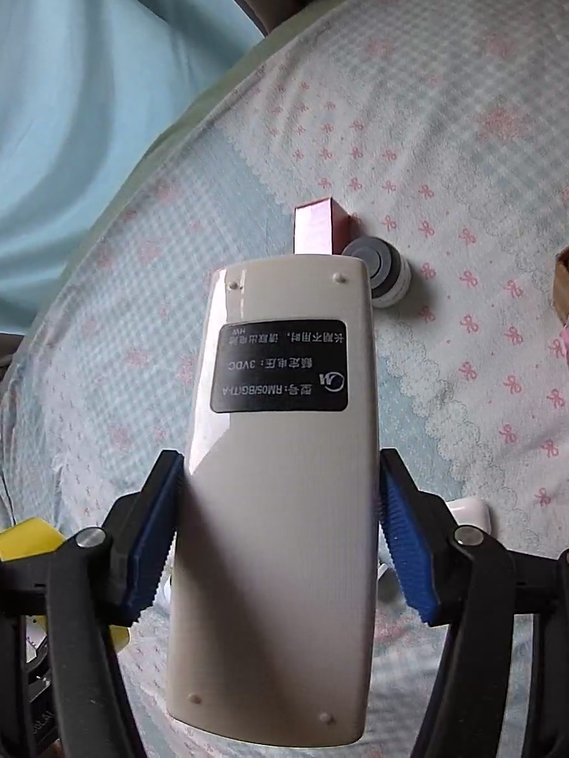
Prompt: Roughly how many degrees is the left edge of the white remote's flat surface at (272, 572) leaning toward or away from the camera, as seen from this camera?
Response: Away from the camera by 7°.

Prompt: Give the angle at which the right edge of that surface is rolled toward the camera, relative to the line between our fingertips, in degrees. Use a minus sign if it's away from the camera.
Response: 6

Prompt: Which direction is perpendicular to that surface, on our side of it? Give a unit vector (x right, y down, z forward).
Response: (-0.09, -0.42, -0.90)

